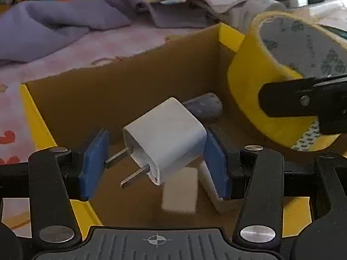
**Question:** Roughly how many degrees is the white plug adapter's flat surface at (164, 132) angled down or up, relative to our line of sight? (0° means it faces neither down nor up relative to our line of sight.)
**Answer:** 35° up

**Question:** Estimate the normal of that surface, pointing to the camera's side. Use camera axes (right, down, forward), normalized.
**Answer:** [0.01, -0.58, -0.82]

